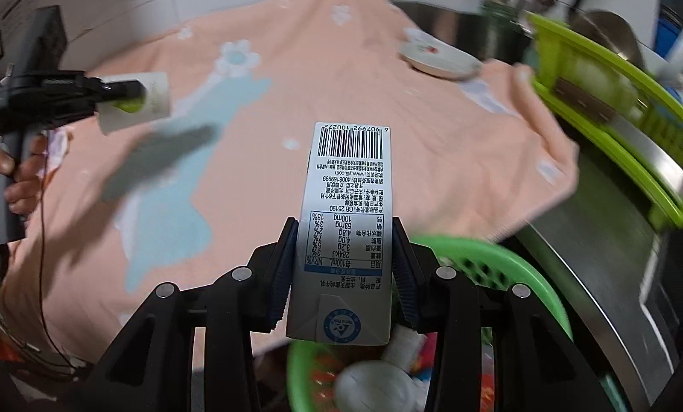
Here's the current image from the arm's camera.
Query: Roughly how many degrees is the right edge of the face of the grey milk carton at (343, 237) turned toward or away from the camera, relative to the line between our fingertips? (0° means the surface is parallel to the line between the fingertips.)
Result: Toward by 3 degrees.
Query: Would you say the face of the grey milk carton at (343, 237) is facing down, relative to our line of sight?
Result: No.
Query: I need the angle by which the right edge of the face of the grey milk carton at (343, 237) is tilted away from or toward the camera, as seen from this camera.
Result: Toward by 2 degrees.
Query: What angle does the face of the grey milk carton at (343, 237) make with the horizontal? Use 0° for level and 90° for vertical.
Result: 18 degrees.
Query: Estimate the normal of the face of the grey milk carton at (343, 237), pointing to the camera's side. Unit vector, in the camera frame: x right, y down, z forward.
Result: (-0.04, -0.34, -0.94)
